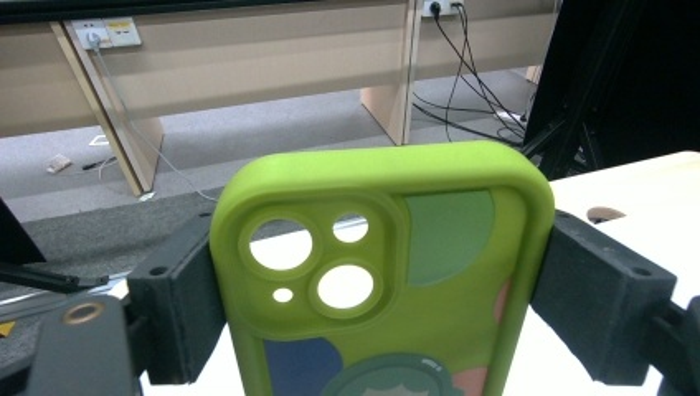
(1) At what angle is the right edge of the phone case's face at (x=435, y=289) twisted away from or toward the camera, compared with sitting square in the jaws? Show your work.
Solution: Normal (right, down, forward): x=0.13, y=0.44, z=-0.89
Line between the fingertips: x=1.00, y=0.01, z=0.00
Result: 8° away.
